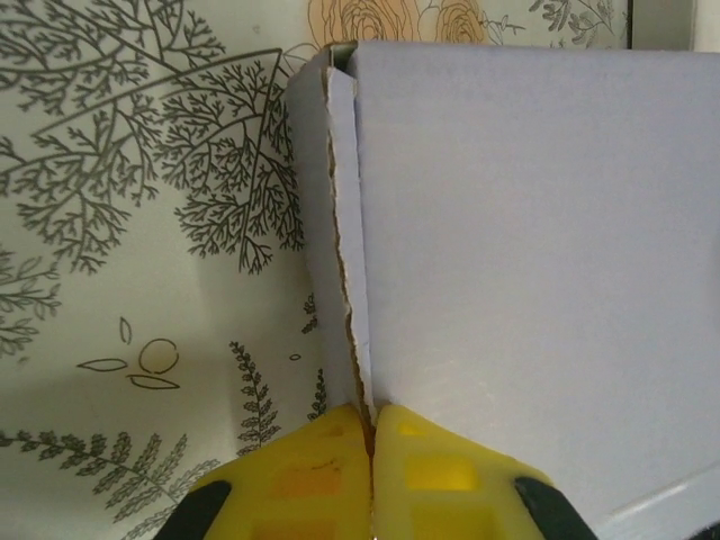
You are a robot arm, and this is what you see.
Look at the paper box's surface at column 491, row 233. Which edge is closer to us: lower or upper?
upper
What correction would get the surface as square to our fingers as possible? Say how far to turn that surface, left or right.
turn it 30° left
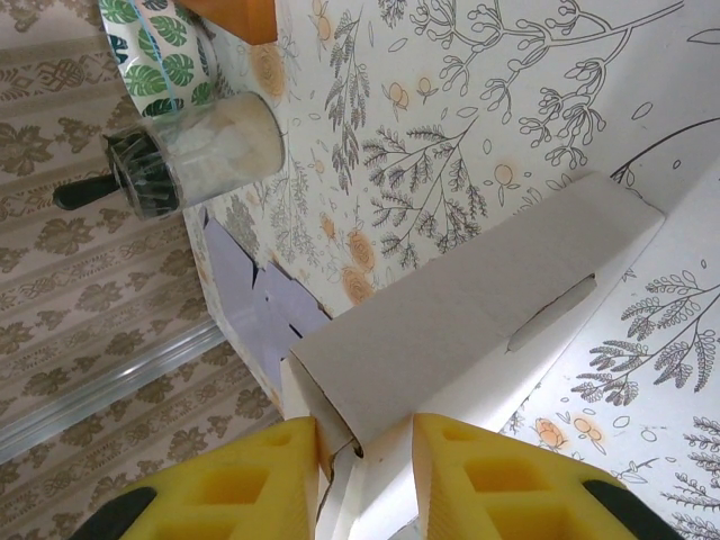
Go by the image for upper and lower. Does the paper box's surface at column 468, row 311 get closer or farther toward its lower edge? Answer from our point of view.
closer
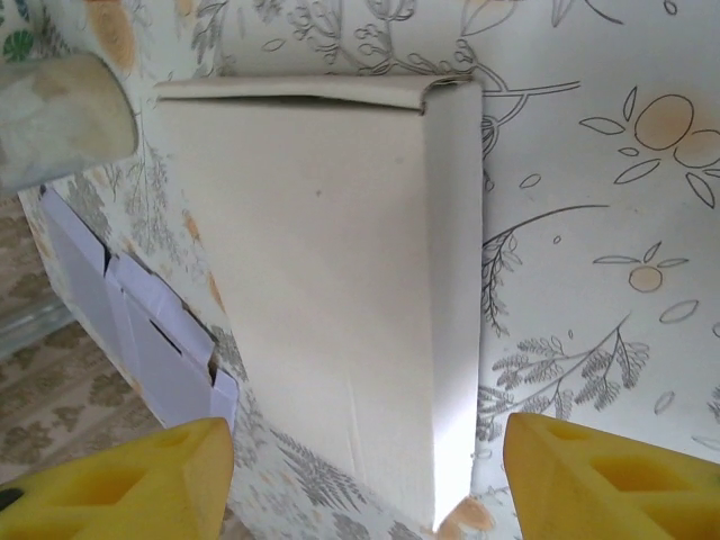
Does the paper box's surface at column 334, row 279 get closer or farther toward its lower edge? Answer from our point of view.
farther
